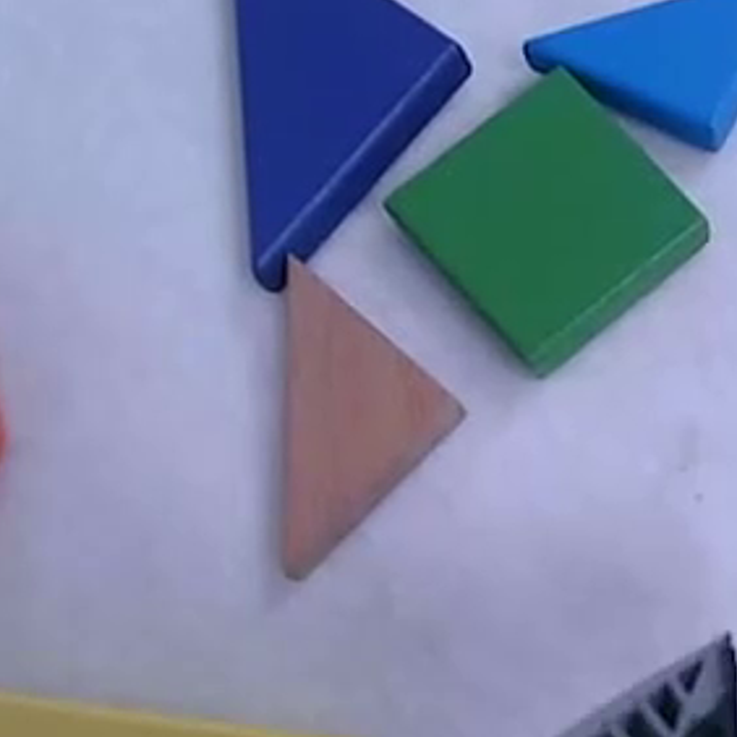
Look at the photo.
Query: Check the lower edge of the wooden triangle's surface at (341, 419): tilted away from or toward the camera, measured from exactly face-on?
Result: toward
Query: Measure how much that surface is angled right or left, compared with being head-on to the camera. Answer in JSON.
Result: {"direction": "left", "degrees": 22}
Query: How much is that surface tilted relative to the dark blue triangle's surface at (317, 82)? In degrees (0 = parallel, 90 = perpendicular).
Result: 1°
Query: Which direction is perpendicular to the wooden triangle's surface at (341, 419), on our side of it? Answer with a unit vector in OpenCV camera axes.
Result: (-0.33, -0.30, -0.89)
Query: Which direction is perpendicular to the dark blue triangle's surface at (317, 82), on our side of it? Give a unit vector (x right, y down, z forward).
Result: (-0.34, -0.31, -0.89)
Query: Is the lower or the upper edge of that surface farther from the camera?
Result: upper
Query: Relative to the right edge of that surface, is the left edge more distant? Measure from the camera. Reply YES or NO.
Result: YES
